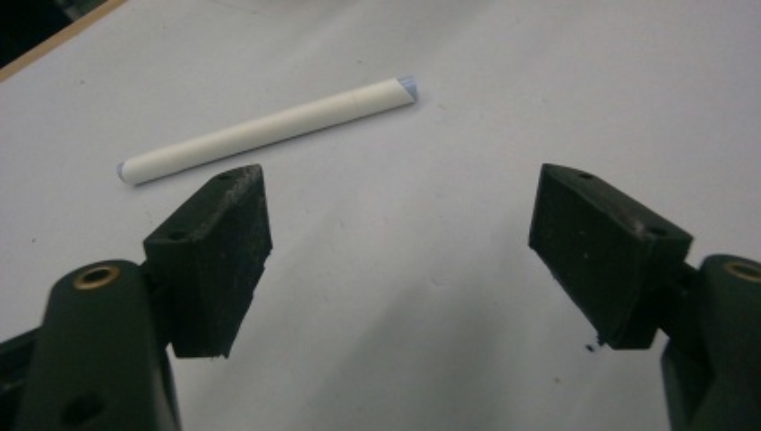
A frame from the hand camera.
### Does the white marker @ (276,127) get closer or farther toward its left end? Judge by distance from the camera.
farther

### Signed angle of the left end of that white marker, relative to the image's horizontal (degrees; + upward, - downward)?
-17

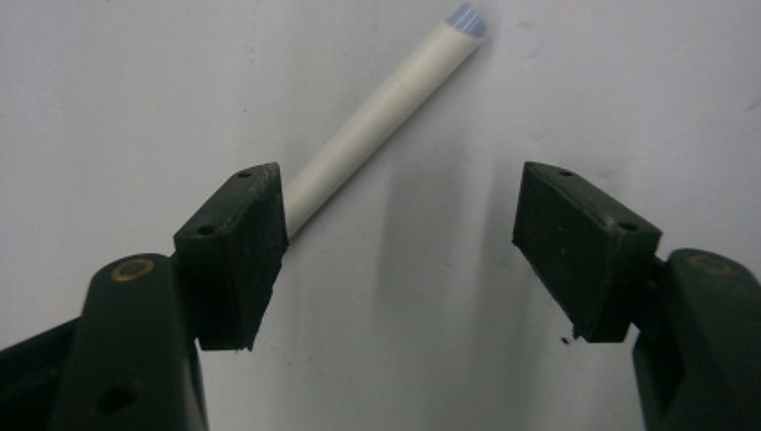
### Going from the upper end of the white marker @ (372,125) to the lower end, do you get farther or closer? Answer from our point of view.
farther

